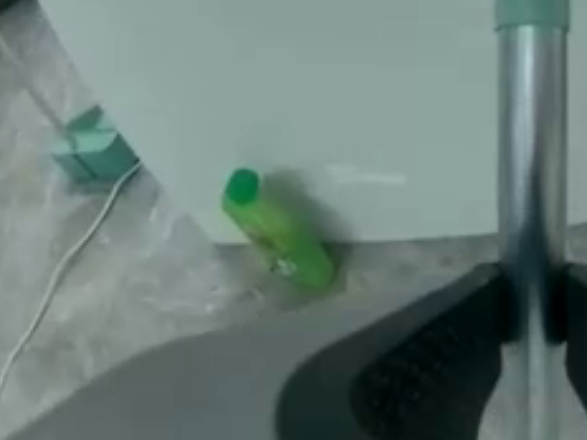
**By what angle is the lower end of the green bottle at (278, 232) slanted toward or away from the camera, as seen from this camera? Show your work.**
Ends: lower (330, 284); upper (228, 177)
Axis, upper to lower (right, down, forward): x=0.45, y=0.53, z=0.72
Result: Away by 47°.

